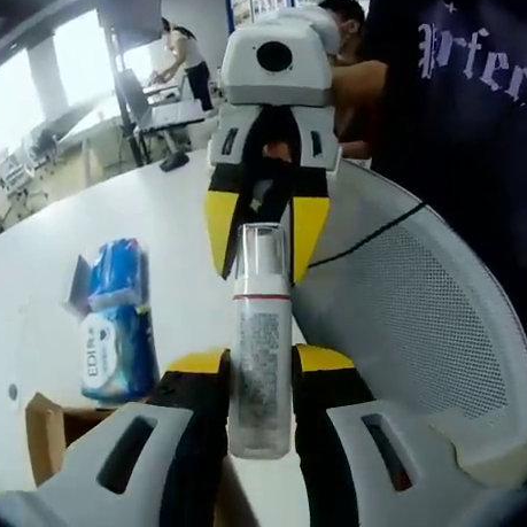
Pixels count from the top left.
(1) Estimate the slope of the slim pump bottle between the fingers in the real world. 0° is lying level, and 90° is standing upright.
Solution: 17 deg
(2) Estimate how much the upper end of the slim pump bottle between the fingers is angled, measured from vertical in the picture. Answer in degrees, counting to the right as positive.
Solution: 0
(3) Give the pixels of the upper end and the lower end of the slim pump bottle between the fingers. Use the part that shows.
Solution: (x=261, y=223) and (x=260, y=459)
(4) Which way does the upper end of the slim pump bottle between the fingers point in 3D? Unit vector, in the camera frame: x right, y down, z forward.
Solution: [-0.01, -0.93, 0.38]
